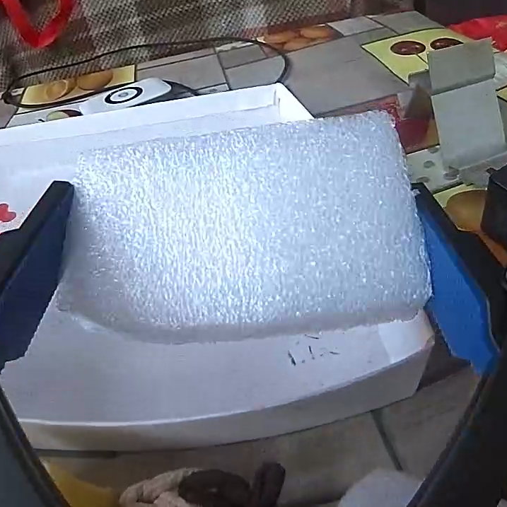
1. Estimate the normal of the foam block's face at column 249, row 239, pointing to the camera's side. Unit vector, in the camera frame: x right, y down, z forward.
x=-0.06, y=-0.18, z=-0.98
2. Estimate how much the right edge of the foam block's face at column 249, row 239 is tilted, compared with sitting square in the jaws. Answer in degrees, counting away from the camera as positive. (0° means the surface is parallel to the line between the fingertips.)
-5
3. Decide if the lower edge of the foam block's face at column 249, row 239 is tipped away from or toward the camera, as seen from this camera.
Toward
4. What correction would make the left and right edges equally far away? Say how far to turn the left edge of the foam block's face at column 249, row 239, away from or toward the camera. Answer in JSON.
{"turn": "toward", "degrees": 4}
